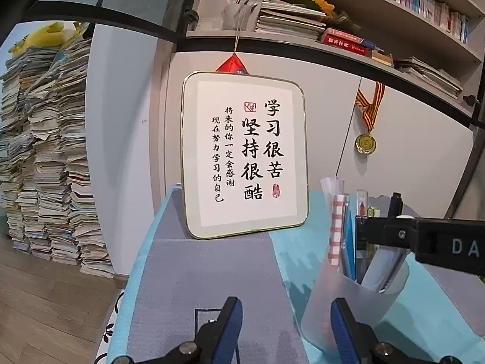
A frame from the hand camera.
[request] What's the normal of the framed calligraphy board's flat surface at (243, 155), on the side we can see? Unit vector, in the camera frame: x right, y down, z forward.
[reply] (0.32, -0.05, -0.95)
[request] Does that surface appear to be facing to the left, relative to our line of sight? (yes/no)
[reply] No
